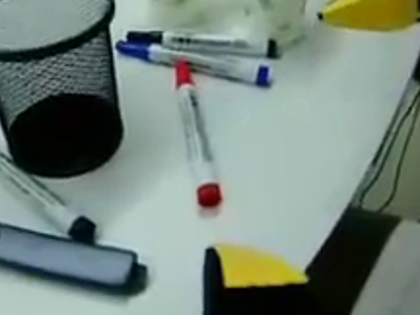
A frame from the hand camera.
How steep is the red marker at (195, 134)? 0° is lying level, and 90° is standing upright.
0 degrees
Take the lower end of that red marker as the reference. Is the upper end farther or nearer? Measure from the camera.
Farther
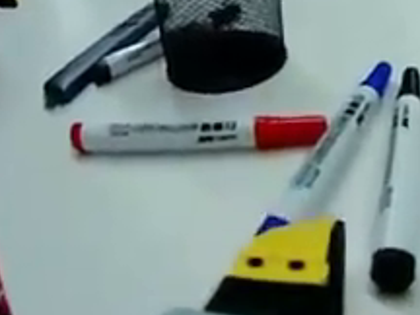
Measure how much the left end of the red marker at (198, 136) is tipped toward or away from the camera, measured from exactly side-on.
17 degrees away from the camera
